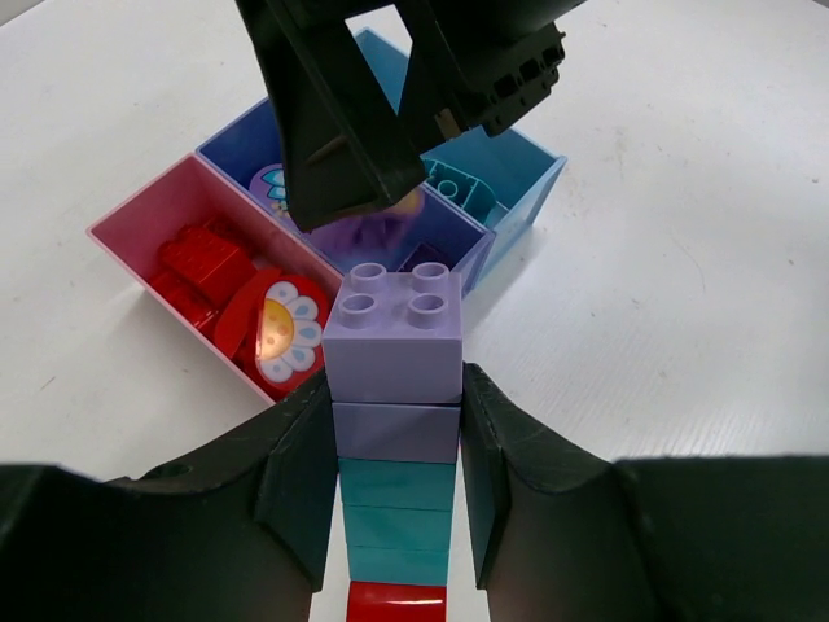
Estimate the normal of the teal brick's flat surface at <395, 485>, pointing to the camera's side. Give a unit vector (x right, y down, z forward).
x=-0.05, y=0.57, z=-0.82

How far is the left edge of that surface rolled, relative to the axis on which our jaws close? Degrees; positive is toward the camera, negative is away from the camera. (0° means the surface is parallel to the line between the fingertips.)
-3

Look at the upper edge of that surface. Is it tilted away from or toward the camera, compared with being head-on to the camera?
toward the camera

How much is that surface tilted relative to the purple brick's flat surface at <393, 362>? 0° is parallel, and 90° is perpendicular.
3 deg

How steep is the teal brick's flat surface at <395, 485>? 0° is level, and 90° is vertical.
58 deg

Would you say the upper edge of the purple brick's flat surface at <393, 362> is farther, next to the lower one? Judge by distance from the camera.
nope

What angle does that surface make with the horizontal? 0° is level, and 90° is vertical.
55 deg

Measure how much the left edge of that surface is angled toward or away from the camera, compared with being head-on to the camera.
6 deg away from the camera

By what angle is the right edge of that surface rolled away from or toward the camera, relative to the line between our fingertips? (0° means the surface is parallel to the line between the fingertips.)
3 deg toward the camera

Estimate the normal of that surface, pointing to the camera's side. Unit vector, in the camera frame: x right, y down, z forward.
x=-0.05, y=0.52, z=-0.85

